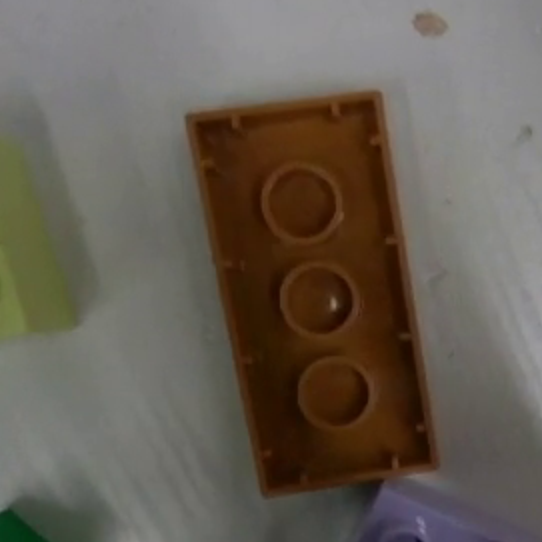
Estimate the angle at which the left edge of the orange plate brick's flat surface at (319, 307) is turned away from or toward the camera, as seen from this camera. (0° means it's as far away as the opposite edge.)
4 degrees away from the camera
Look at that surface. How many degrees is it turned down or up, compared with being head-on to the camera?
1 degree up
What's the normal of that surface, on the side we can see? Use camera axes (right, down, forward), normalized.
x=-0.12, y=-0.06, z=-0.99
